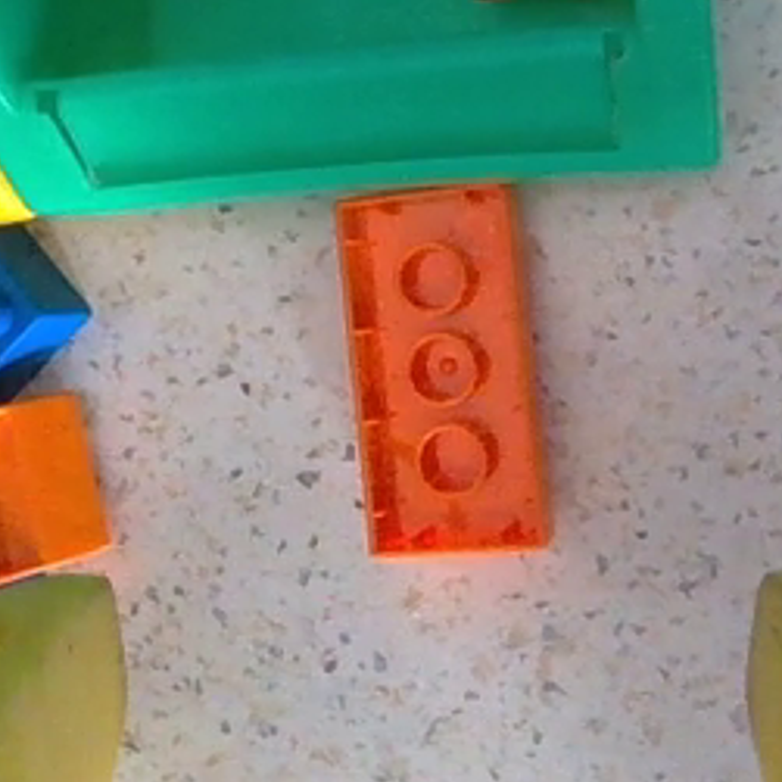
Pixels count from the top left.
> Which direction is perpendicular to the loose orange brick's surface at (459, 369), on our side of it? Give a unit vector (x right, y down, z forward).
(-0.29, 0.09, -0.95)
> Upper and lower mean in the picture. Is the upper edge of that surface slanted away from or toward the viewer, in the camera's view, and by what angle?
toward the viewer by 4°
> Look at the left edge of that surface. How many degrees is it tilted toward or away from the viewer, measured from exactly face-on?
away from the viewer by 14°
